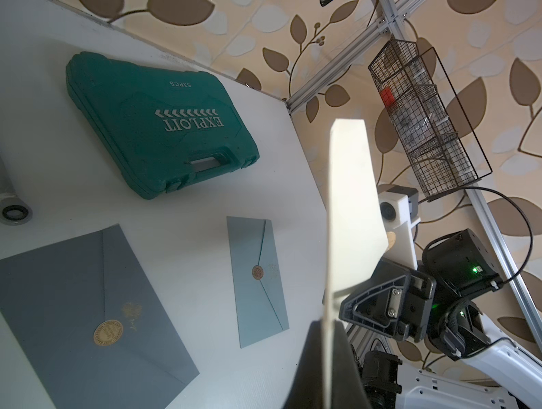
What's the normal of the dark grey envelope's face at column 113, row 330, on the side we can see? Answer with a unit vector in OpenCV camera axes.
[0.64, -0.38, -0.67]
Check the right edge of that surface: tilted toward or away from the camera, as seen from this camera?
Away from the camera
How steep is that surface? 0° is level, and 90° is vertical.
1 degree
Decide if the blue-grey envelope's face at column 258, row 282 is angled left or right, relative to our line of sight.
Right
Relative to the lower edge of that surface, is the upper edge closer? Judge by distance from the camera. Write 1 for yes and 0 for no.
0
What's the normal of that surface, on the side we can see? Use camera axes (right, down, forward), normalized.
[0.64, -0.39, -0.67]
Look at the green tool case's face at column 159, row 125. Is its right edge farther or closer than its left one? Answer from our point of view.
Farther
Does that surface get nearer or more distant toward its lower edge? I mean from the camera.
Nearer
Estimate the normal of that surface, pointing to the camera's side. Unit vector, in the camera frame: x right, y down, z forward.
[0.65, -0.37, -0.67]
